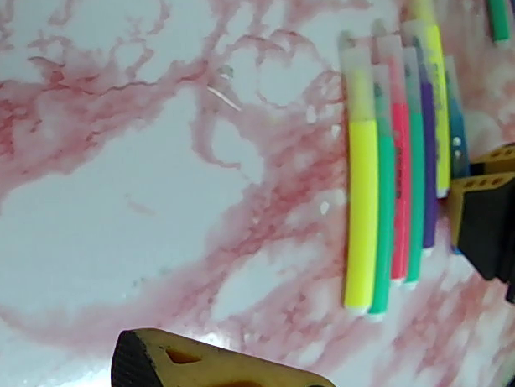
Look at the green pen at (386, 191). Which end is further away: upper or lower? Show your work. Ends: lower (379, 316); upper (379, 65)
Axis, upper to lower (right, down, forward): x=0.07, y=0.98, z=0.17
Result: the lower end
